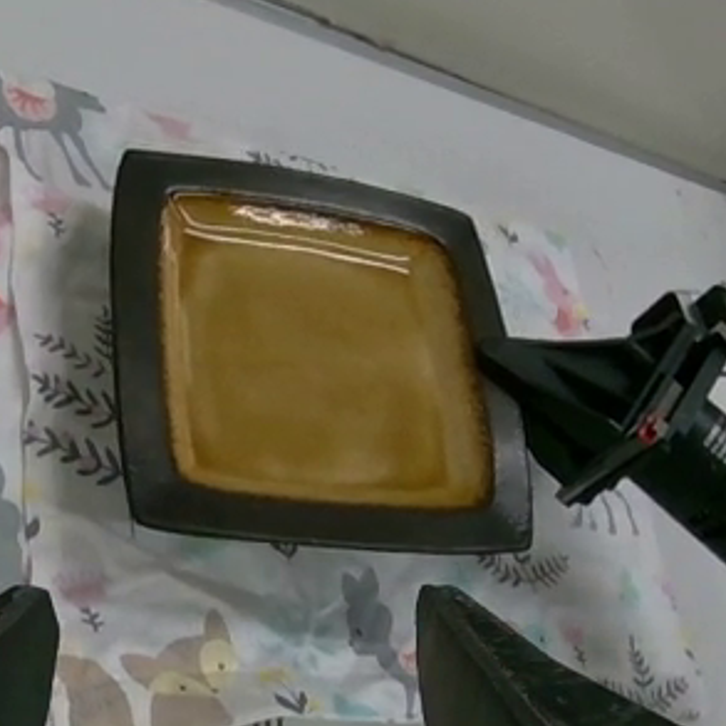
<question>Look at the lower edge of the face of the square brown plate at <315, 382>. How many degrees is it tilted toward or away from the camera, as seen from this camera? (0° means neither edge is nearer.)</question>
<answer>Toward by 33 degrees.</answer>
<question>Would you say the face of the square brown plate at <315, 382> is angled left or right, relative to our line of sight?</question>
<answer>Right.</answer>
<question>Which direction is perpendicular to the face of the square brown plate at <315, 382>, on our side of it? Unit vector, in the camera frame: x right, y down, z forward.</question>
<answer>[0.43, -0.51, -0.75]</answer>
